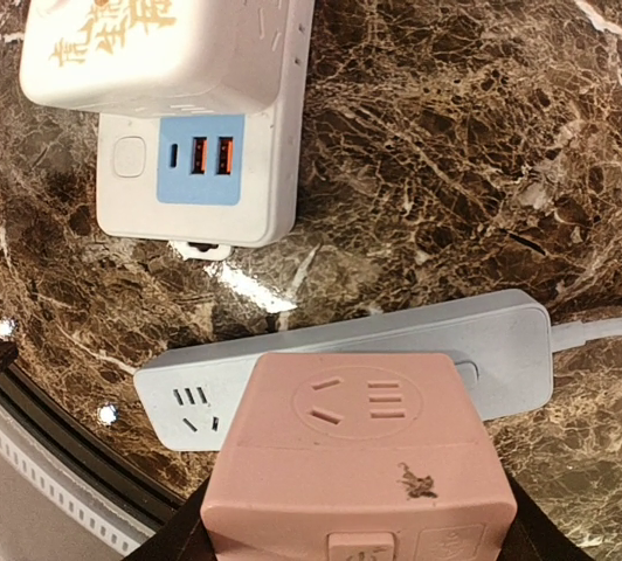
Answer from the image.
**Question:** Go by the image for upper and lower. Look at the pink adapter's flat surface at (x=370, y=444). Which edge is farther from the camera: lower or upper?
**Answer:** Upper.

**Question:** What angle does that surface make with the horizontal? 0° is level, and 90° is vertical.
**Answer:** 86 degrees.

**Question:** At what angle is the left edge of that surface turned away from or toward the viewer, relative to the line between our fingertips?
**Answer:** 2 degrees toward.

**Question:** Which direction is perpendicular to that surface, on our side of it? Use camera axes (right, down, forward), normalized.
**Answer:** x=-0.01, y=-0.95, z=-0.32

